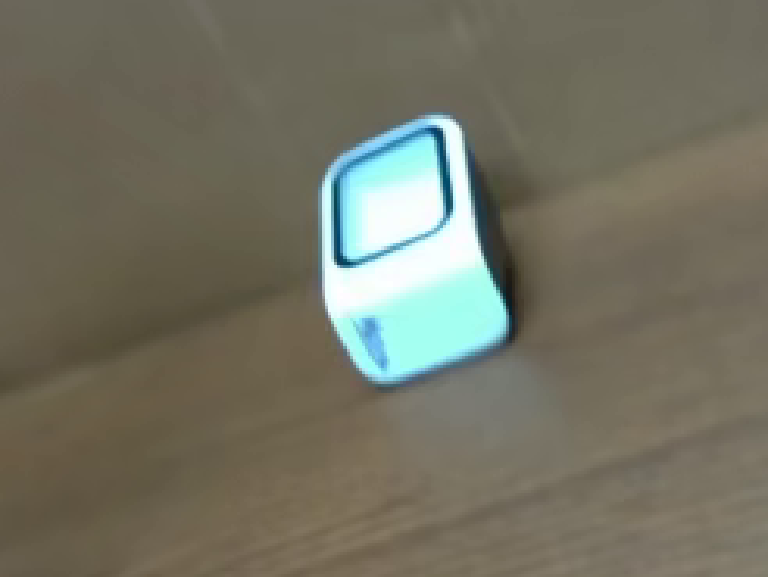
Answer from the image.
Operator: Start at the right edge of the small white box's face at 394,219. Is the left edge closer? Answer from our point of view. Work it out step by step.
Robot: Normal (right, down, forward): [-0.48, -0.56, -0.68]
Result: No
